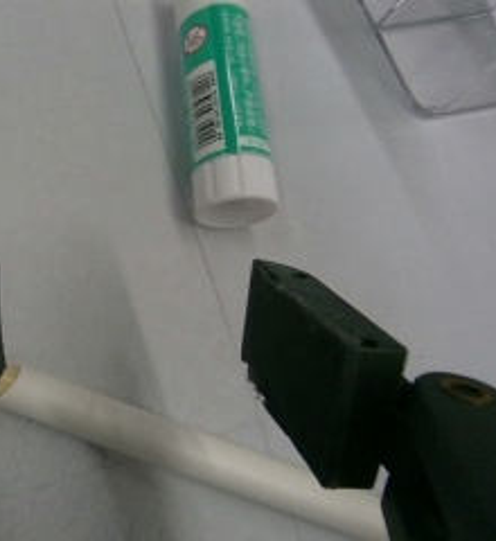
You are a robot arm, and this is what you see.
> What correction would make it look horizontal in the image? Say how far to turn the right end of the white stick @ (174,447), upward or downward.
turn it 20° up
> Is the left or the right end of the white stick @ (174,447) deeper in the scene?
right
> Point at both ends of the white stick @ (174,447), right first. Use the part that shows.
(388,526) and (1,382)
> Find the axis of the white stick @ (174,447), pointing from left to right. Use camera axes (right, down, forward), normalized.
[0.88, 0.35, 0.31]
